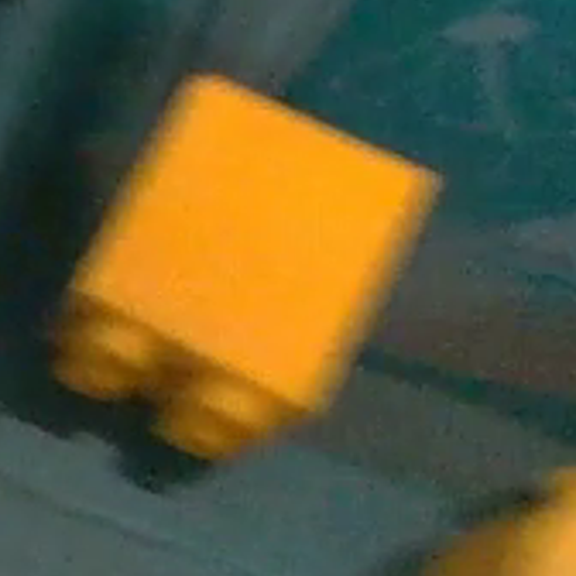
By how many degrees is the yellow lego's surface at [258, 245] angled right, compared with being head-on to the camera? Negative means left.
17
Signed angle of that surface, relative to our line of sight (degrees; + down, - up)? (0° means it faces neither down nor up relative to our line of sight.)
-18
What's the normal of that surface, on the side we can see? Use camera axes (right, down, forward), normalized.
(0.30, -0.27, -0.92)
